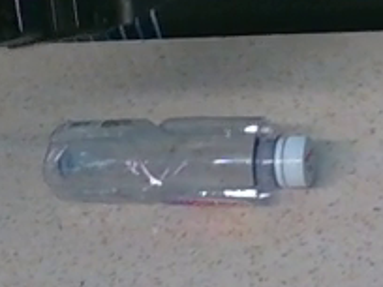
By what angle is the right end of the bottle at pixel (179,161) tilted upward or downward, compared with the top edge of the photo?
Down by 1 deg
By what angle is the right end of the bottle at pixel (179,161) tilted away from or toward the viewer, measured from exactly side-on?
Toward by 25 deg
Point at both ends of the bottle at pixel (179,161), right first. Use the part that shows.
(314,164) and (43,159)
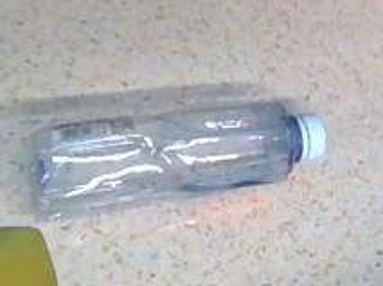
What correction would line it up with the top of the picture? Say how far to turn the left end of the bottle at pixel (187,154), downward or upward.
Turn it up by 9 deg
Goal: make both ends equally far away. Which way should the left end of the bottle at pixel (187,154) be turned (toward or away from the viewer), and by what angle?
Turn it away from the viewer by 14 deg
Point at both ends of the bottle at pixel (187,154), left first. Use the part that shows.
(35,178) and (325,132)
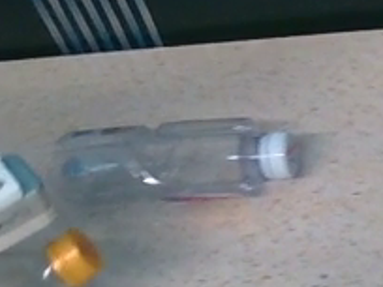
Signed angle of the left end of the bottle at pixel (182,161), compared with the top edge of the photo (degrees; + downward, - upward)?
2
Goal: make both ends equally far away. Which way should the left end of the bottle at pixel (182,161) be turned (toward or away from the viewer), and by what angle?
Turn it toward the viewer by 27 deg
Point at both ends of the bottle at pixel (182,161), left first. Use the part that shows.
(58,165) and (301,158)
